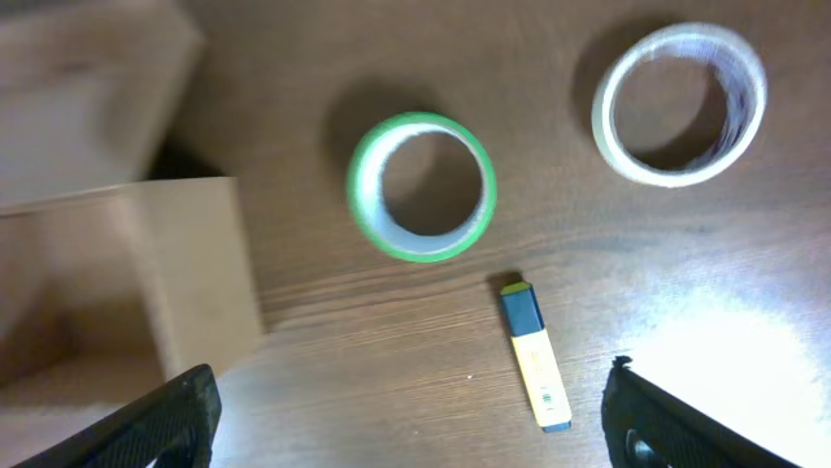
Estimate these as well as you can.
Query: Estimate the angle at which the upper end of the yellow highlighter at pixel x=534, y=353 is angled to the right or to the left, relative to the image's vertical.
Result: 16° to the left
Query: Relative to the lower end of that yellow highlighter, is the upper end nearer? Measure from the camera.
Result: yes
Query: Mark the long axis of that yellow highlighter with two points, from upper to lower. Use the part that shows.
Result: x=514, y=283 and x=556, y=430
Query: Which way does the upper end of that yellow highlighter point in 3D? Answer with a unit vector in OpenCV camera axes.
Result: [-0.31, -0.94, -0.16]
